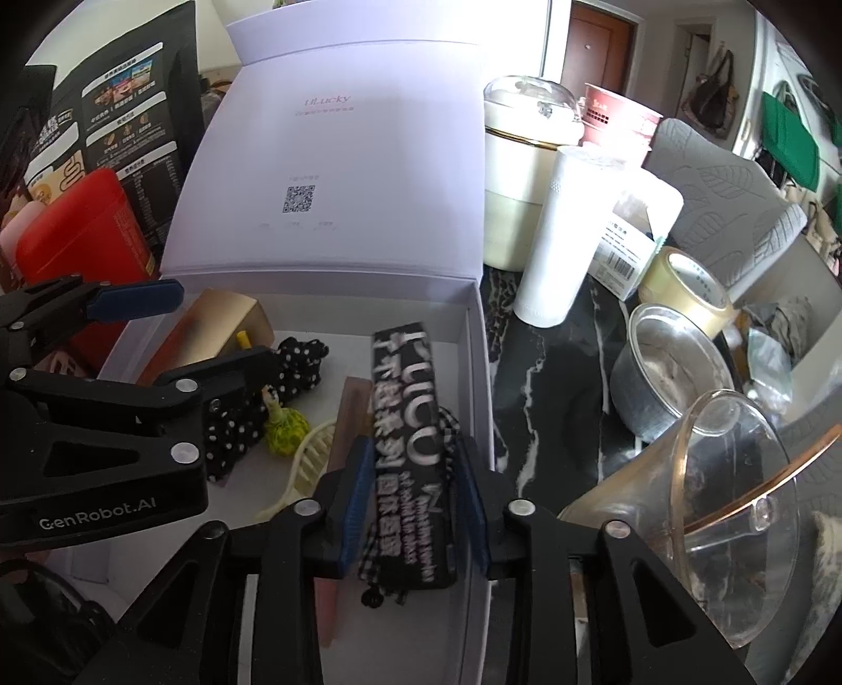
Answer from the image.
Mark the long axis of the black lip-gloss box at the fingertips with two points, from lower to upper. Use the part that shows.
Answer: 418,589 and 402,324
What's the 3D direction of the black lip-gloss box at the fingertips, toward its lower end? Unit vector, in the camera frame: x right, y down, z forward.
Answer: x=0.07, y=0.72, z=-0.69
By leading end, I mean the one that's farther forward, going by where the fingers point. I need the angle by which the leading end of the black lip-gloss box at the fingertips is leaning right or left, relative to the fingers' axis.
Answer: Left by 4°.
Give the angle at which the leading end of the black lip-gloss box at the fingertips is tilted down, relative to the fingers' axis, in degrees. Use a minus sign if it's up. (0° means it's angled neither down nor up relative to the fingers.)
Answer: -34
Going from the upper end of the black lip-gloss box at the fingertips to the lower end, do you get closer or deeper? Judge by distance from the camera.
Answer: Closer.
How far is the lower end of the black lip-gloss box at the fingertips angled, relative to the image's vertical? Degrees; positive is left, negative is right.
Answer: -3
